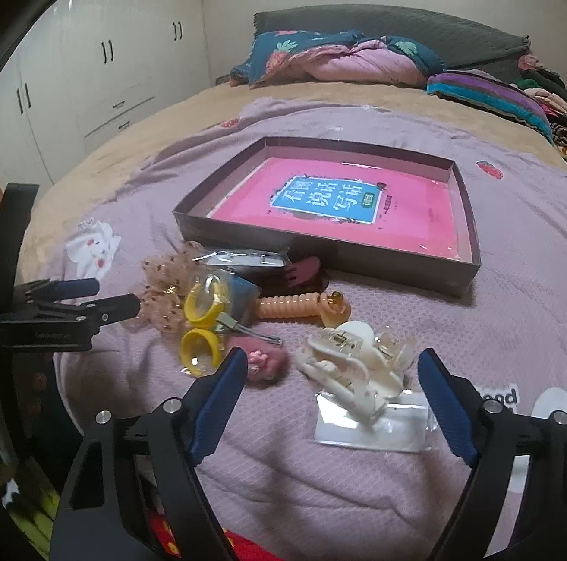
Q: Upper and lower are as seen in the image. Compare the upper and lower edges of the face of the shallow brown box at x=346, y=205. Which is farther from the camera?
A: the upper edge
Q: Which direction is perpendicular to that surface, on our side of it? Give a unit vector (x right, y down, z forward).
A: x=-0.13, y=-0.64, z=-0.75
